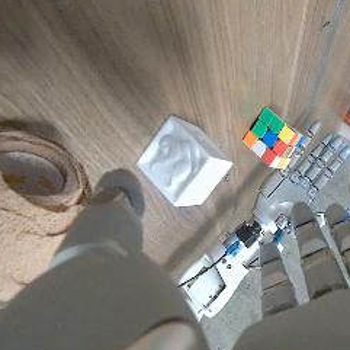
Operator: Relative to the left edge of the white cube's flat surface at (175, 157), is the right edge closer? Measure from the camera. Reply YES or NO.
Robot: YES
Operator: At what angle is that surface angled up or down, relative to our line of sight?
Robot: up by 9 deg
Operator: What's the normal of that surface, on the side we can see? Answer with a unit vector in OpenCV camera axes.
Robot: (-0.49, -0.09, -0.87)
